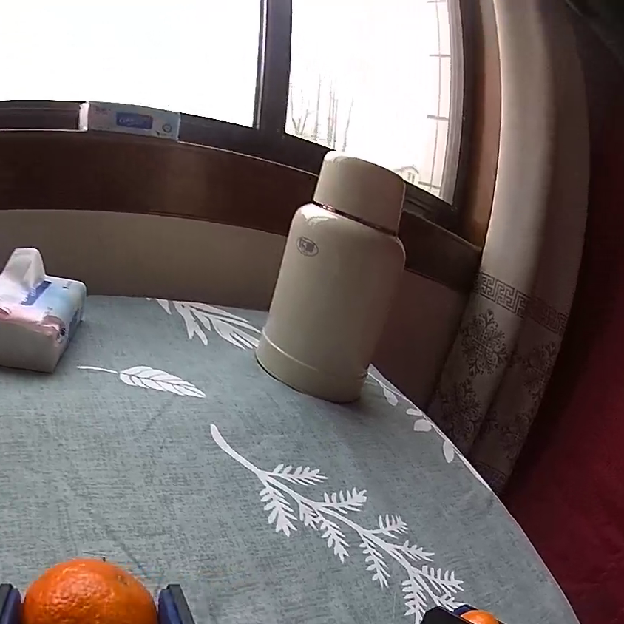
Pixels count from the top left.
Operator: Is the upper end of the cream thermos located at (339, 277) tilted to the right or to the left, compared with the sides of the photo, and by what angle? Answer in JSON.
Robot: {"direction": "right", "degrees": 15}
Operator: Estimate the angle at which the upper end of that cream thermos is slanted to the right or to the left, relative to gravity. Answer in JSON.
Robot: {"direction": "left", "degrees": 1}
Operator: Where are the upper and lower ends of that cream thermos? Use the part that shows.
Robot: (365, 160) and (303, 393)
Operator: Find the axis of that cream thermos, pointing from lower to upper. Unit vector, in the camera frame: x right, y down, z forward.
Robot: x=0.31, y=-0.94, z=-0.15
